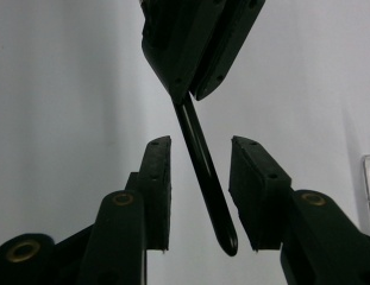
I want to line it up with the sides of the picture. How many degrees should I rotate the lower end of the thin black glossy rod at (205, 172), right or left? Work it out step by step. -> Ends: lower (233, 255); upper (180, 96)
Result: turn it 18 degrees left
